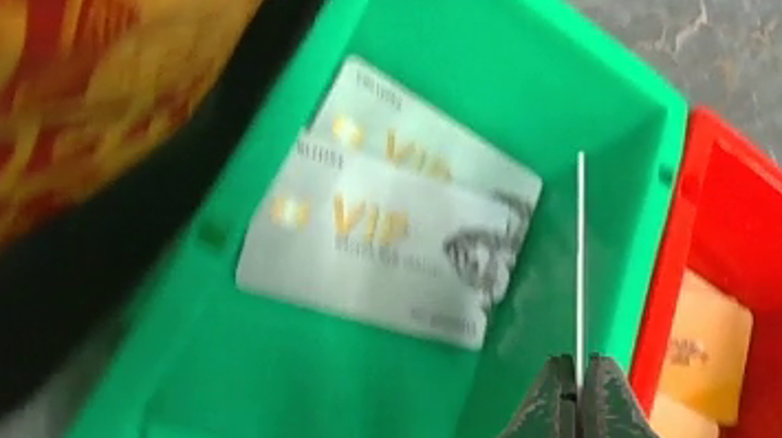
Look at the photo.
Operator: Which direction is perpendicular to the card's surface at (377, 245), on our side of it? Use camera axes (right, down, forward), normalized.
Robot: [0.35, -0.18, -0.92]
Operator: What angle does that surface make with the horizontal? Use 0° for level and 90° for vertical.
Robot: 9°
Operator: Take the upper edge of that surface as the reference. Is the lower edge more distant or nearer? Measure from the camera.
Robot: Nearer
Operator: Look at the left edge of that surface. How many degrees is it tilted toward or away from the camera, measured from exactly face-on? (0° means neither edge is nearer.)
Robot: Toward the camera by 20°
